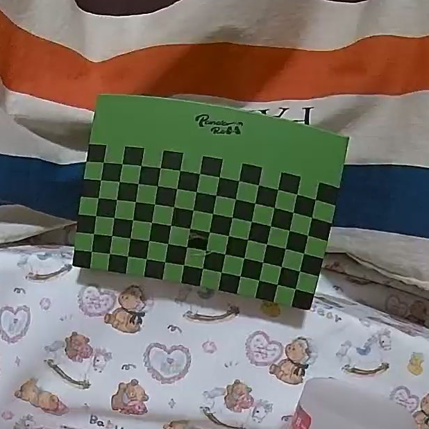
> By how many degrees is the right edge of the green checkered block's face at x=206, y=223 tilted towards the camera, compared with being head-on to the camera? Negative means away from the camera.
2
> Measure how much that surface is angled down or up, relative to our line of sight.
2° down
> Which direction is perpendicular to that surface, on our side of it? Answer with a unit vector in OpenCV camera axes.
[-0.01, 0.02, -1.00]
